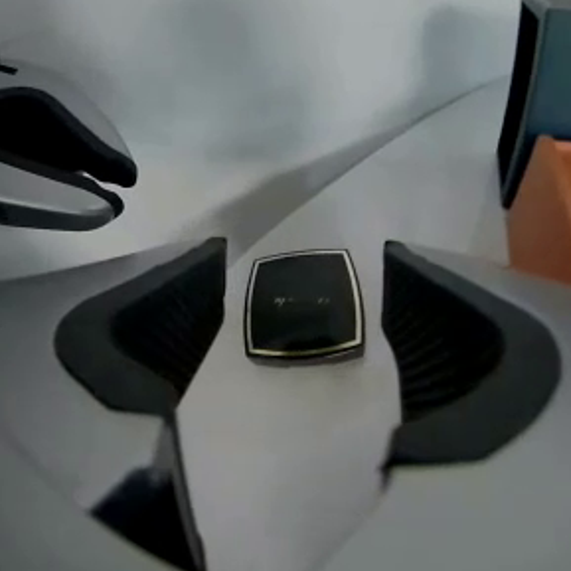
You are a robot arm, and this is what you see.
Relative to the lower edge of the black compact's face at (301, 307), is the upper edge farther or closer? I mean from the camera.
Farther
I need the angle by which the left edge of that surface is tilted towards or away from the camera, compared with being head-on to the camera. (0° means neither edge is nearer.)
9 degrees away from the camera
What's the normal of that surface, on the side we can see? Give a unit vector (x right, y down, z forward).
[-0.18, -0.45, -0.87]
